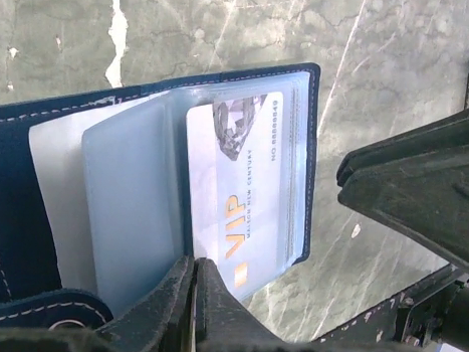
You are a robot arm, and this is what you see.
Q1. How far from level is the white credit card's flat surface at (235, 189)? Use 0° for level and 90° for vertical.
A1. 8 deg

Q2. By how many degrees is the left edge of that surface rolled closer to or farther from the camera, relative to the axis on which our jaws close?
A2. closer to the camera by 48 deg

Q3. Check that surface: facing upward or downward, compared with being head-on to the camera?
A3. downward

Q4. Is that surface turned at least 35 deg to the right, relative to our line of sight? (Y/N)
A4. Y

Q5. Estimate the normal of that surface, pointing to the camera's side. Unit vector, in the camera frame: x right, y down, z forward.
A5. (0.77, 0.18, -0.62)

